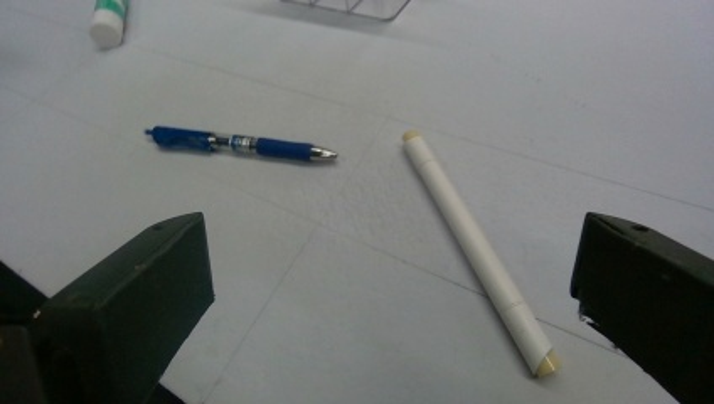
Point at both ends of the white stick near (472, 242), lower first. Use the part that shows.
(550, 373) and (407, 132)
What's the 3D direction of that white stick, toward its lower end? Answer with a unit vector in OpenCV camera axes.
x=0.34, y=0.78, z=-0.52
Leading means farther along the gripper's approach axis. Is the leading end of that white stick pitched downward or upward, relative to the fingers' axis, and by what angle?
Up by 38°
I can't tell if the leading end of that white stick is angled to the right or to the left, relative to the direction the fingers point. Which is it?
Left
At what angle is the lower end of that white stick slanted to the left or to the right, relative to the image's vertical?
Right by 31°
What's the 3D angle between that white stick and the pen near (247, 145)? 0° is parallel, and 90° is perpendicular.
56°
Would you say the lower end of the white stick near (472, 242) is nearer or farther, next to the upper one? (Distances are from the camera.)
Nearer
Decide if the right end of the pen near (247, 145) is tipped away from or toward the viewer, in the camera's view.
Toward
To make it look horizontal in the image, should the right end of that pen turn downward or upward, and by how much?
Turn it up by 6°
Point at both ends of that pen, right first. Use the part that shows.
(336, 154) and (145, 134)
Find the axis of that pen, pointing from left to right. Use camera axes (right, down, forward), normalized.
x=0.96, y=0.13, z=-0.24
